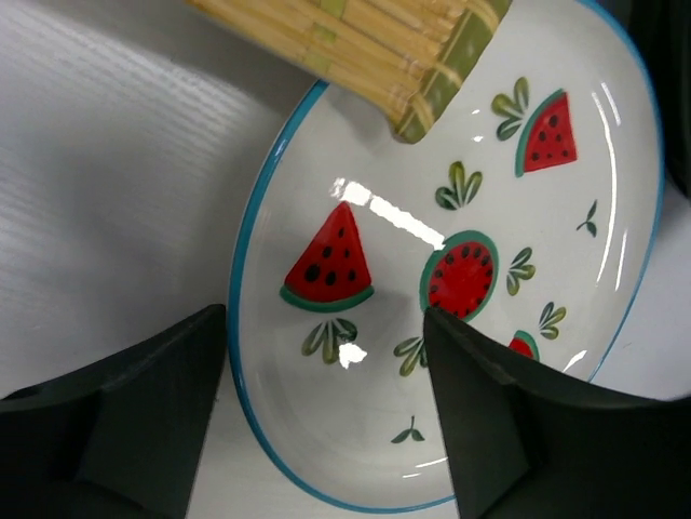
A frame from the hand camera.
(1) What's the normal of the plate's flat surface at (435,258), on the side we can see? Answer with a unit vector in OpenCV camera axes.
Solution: x=0.44, y=0.30, z=-0.85
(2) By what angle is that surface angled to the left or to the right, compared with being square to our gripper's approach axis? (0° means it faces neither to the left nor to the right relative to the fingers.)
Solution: 29° right
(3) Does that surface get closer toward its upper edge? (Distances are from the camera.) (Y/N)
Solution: Y
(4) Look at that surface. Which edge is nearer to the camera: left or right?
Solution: Left
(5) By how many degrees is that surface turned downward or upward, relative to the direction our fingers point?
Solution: 31° up
